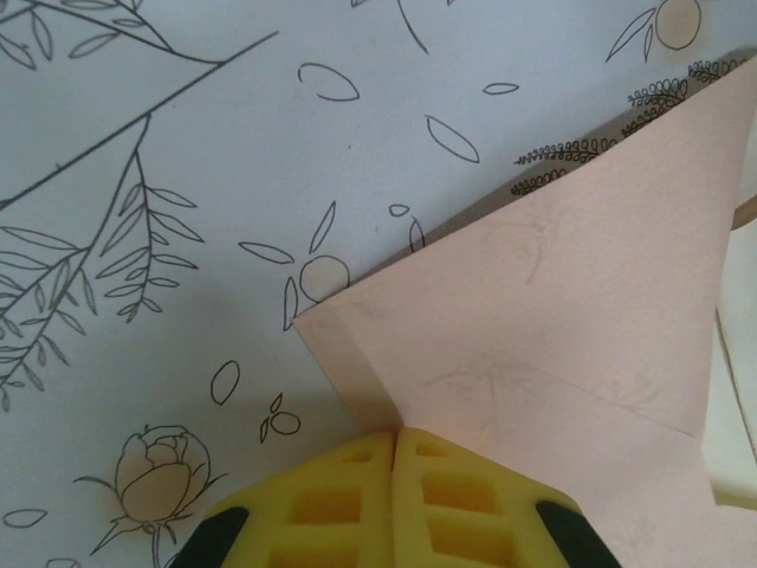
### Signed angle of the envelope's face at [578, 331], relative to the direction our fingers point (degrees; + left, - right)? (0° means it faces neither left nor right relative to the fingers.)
-16

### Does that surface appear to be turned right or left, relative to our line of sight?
Right

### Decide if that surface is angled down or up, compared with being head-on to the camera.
Down

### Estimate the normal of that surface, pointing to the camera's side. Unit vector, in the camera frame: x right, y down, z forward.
(0.24, 0.16, -0.96)

